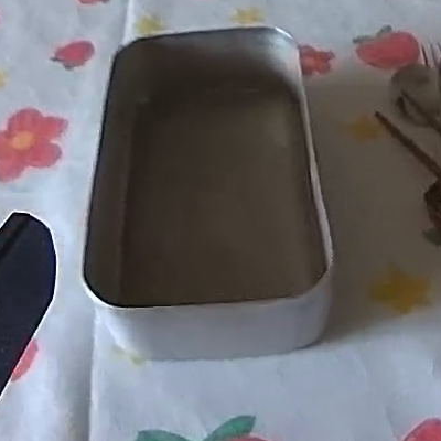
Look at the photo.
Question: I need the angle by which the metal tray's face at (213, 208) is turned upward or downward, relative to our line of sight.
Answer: up by 38°

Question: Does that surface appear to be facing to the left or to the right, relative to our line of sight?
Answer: left

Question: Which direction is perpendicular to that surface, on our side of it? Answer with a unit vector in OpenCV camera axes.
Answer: x=-0.11, y=-0.60, z=-0.79

